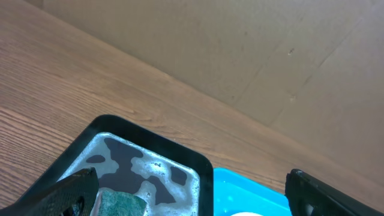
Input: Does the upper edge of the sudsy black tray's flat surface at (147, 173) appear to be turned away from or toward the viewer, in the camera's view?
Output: away from the viewer
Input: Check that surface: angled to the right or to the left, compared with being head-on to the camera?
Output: to the right
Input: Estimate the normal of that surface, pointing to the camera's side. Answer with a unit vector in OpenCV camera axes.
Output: [0.46, -0.74, -0.49]
